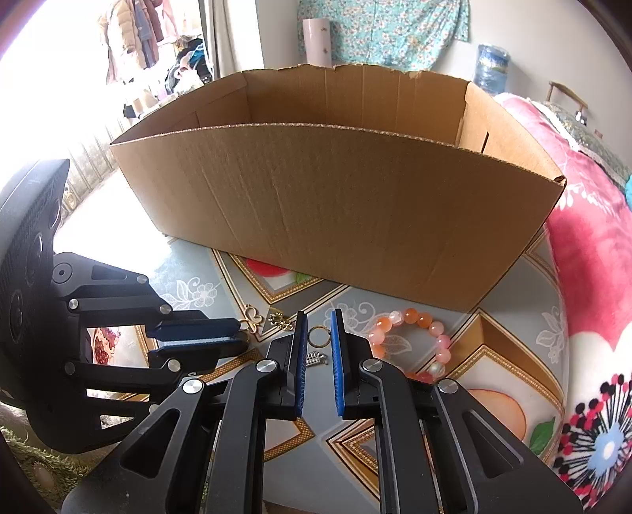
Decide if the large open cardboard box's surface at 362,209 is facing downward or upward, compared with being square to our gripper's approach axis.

Down

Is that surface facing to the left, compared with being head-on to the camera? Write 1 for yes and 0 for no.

1

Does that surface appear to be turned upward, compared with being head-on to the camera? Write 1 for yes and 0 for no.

0

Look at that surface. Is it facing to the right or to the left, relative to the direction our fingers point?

Left

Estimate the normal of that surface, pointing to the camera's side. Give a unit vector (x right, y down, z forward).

x=-0.34, y=0.79, z=-0.52

